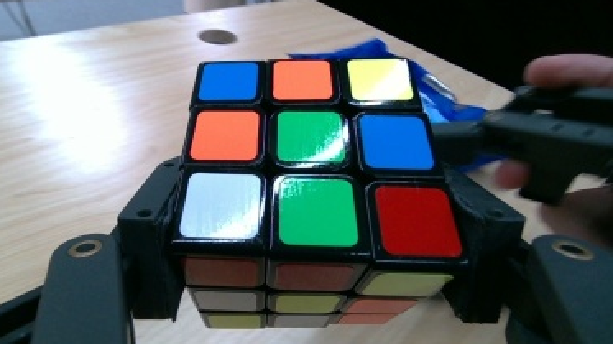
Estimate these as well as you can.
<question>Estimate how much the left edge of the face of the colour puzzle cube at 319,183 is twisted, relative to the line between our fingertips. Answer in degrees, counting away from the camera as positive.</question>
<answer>0</answer>
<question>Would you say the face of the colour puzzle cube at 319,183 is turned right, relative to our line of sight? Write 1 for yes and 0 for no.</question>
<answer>1</answer>
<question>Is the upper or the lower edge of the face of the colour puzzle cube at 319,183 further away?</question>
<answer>the upper edge</answer>
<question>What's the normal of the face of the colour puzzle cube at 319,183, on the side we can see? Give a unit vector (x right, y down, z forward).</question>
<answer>x=0.10, y=-0.51, z=-0.86</answer>
